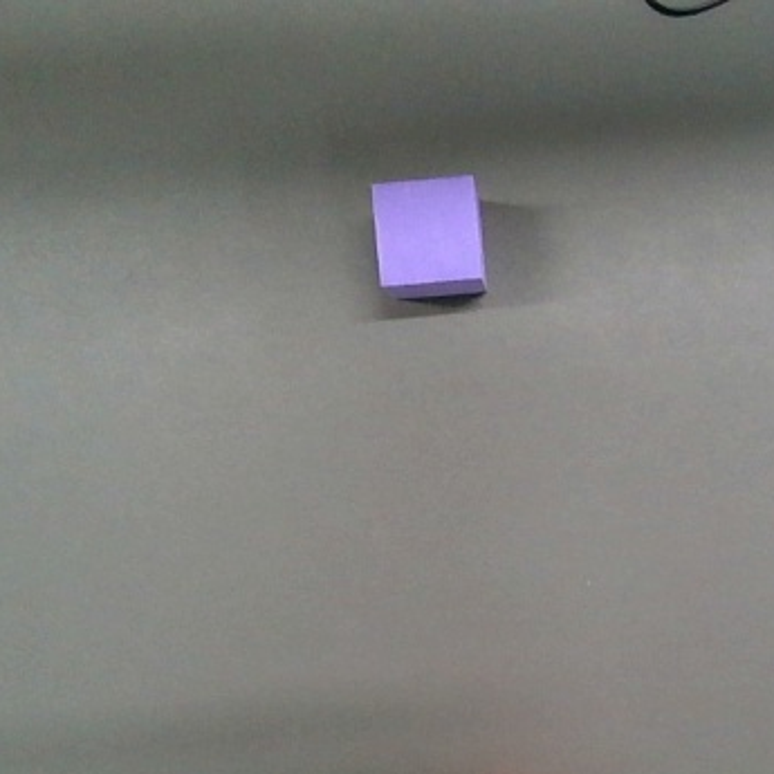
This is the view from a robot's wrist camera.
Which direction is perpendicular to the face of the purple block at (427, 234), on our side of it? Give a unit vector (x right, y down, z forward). (-0.17, -0.01, -0.99)
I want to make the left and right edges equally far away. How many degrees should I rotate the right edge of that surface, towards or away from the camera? Turn it 7 deg away from the camera
